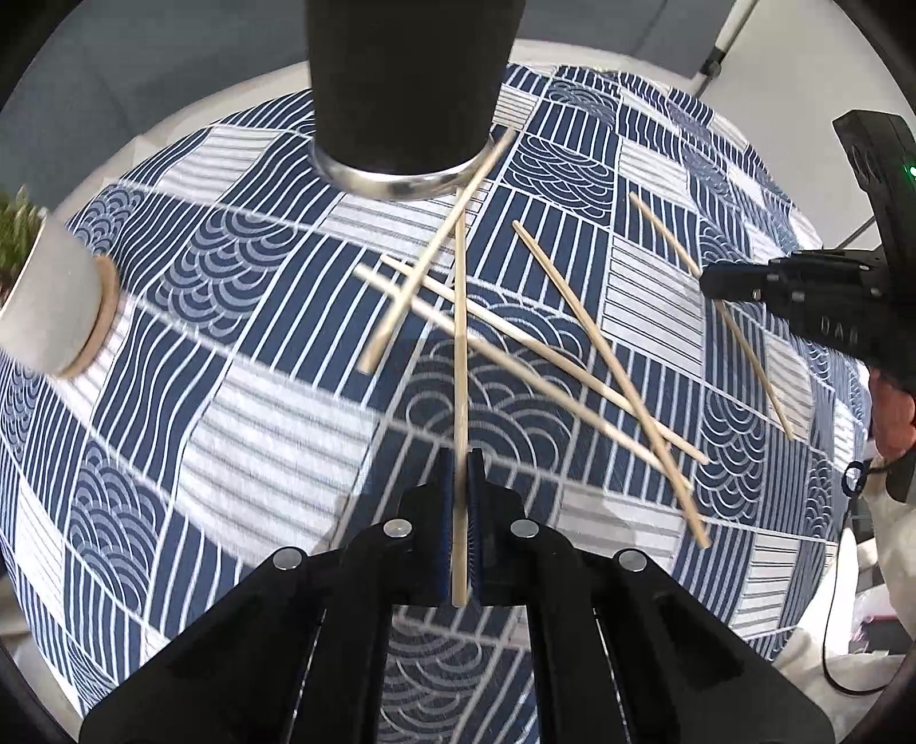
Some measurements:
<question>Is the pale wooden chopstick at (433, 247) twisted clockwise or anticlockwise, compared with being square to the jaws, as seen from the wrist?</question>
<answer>Clockwise.</answer>
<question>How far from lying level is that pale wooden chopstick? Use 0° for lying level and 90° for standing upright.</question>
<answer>0 degrees.</answer>
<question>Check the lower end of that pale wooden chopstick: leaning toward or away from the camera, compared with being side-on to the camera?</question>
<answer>Toward.</answer>
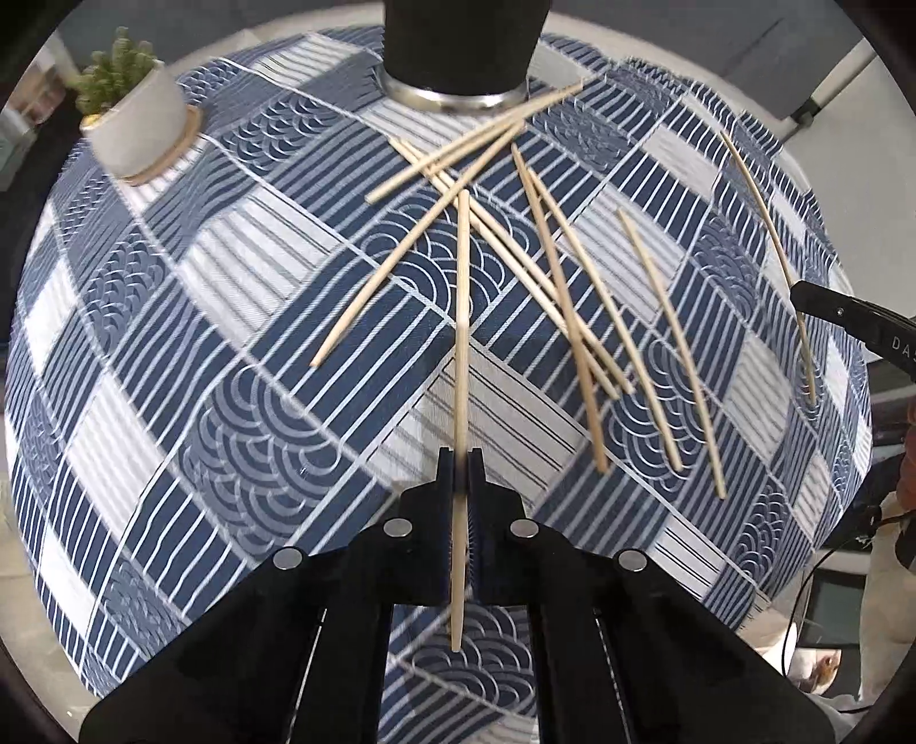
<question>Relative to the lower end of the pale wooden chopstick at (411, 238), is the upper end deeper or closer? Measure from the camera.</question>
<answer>Deeper.</answer>
